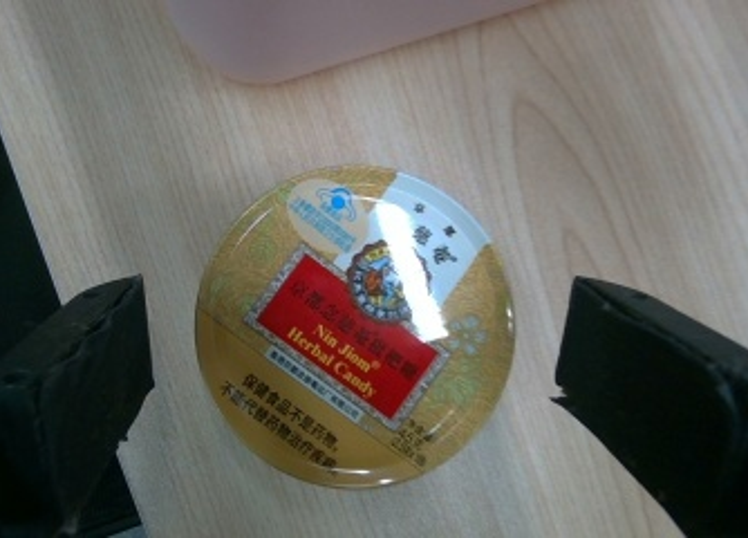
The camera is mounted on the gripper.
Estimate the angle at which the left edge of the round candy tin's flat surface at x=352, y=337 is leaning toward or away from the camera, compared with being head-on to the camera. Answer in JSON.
{"direction": "toward", "degrees": 6}
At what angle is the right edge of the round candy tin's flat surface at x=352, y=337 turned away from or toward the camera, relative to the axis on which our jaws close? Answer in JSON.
{"direction": "away", "degrees": 1}
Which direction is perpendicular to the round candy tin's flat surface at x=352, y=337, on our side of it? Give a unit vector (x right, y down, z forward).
[0.15, -0.03, -0.99]
